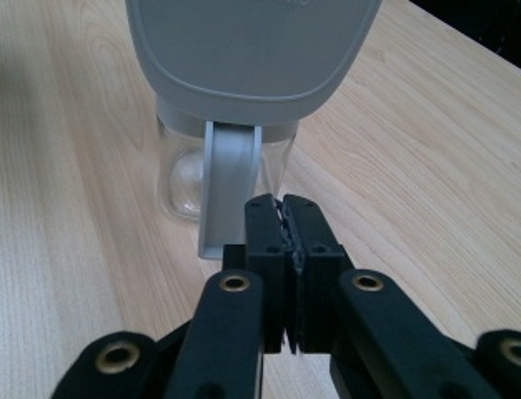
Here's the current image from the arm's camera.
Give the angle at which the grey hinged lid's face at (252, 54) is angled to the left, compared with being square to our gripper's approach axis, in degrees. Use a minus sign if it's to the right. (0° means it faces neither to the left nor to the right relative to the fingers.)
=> -3
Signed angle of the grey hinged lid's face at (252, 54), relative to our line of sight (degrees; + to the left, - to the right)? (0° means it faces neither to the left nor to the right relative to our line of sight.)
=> -3
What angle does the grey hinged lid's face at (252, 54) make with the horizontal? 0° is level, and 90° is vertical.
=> 86°
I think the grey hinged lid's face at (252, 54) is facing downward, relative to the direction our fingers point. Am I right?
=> yes
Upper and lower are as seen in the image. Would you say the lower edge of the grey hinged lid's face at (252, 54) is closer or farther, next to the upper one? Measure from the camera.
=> farther
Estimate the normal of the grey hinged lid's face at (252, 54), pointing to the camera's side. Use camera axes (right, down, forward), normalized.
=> x=0.07, y=0.72, z=-0.69
